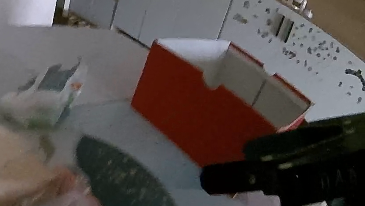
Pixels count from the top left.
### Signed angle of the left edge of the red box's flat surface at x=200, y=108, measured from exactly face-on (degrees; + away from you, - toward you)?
28

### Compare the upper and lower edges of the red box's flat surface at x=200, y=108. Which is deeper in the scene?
Lower

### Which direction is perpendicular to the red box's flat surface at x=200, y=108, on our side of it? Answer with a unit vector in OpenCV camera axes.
x=-0.51, y=0.12, z=-0.85

